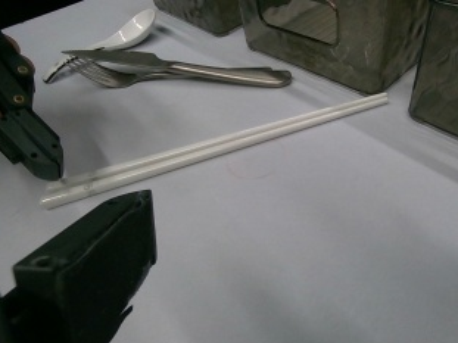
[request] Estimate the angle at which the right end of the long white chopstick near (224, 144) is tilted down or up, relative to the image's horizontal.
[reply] up by 16°
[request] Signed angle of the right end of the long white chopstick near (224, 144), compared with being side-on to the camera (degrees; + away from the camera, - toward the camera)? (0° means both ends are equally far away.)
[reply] -5
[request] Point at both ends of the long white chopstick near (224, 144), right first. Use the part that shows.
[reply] (387, 97) and (38, 199)
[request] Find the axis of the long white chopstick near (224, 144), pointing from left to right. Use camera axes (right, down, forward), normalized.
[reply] [0.96, -0.29, -0.07]
